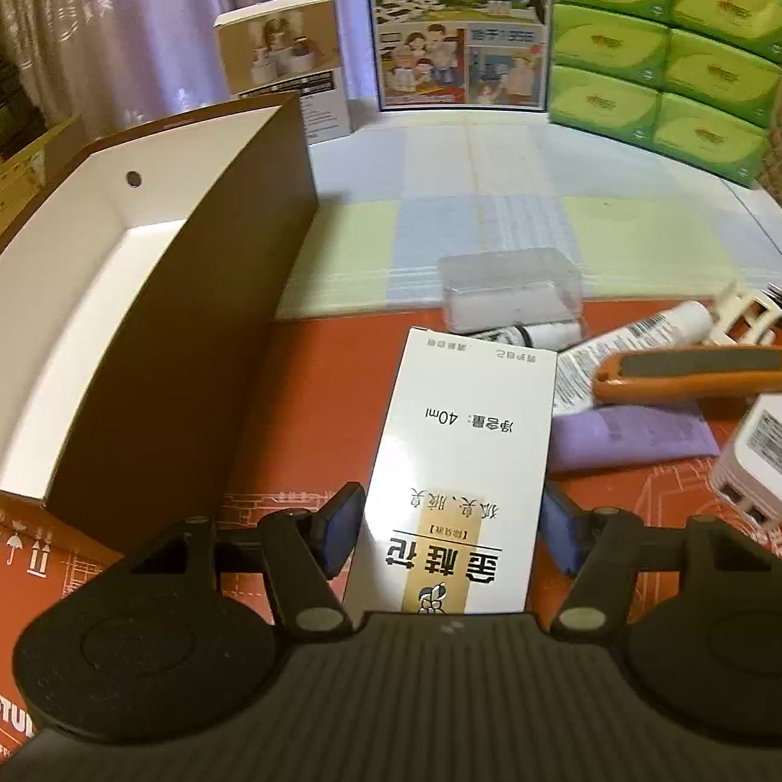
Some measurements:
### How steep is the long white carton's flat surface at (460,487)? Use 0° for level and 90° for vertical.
9°

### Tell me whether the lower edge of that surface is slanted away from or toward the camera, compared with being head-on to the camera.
toward

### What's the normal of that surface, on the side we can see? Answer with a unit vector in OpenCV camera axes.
[-0.10, -0.41, -0.91]

